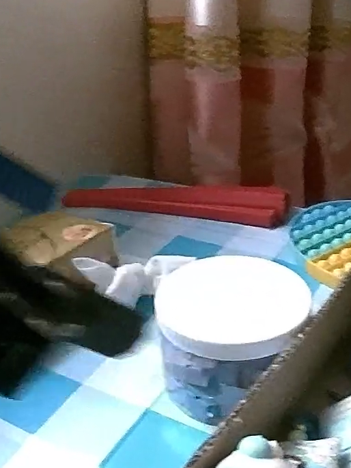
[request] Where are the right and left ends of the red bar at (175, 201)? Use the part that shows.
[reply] (289, 210) and (61, 197)
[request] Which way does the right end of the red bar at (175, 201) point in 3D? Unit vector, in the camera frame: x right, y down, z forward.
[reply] (0.93, 0.08, -0.35)
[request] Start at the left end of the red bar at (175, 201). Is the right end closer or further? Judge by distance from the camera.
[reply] closer
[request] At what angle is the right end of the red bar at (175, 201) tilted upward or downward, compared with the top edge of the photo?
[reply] down by 3 degrees
